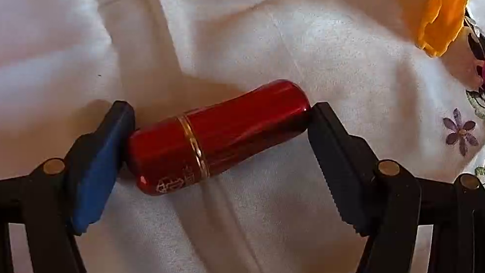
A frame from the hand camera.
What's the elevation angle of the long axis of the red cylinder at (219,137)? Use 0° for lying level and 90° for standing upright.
4°
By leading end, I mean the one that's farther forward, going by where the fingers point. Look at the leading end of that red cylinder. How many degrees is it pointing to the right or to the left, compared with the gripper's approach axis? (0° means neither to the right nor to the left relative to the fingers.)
63° right
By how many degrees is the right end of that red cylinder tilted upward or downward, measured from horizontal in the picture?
23° up
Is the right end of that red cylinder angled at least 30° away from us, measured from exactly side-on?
No
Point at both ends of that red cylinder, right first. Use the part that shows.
(306,96) and (130,170)
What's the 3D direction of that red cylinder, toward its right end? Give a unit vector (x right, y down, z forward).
[0.85, -0.39, 0.34]
